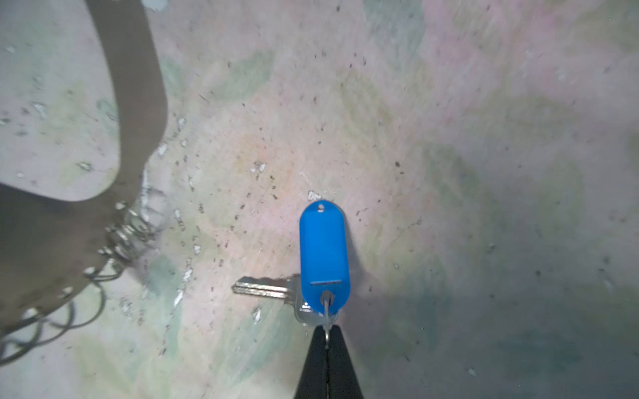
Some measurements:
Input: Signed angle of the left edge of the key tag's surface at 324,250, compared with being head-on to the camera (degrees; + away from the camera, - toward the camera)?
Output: -5
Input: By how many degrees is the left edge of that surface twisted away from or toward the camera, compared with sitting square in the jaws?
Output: toward the camera by 4 degrees
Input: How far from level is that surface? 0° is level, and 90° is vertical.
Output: 14 degrees
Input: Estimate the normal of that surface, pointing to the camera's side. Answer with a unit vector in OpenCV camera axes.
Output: [0.06, -0.27, -0.96]
